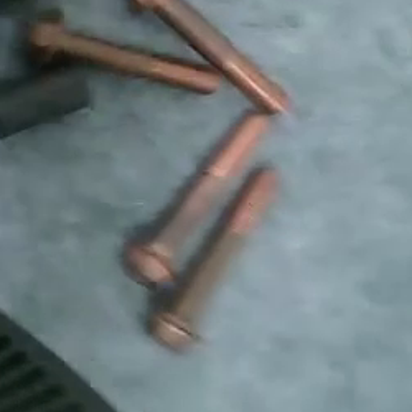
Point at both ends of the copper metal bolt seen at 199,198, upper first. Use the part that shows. 262,111 and 139,282
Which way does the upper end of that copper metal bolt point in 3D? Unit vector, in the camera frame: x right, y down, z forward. [0.53, -0.78, 0.33]
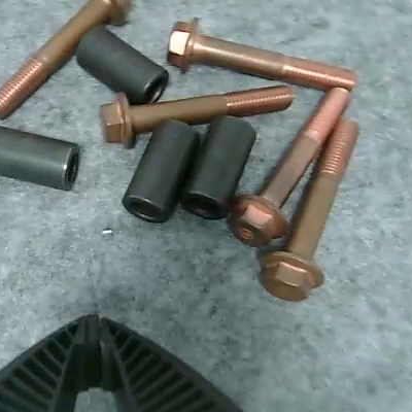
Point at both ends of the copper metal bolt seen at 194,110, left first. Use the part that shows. 102,122 and 294,96
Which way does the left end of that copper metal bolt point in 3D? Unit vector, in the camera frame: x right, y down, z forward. [-0.93, 0.16, -0.34]
